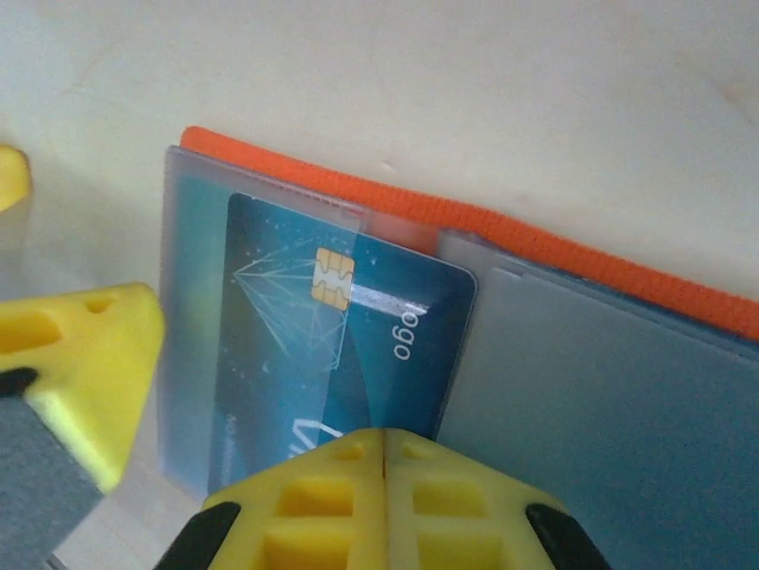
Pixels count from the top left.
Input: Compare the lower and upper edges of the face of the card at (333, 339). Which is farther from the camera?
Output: the lower edge
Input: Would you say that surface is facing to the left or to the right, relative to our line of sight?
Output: to the left
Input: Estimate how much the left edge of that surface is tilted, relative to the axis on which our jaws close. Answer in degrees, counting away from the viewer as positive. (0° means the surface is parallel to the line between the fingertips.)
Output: 28
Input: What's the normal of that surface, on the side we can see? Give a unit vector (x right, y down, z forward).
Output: (-0.48, 0.25, -0.84)
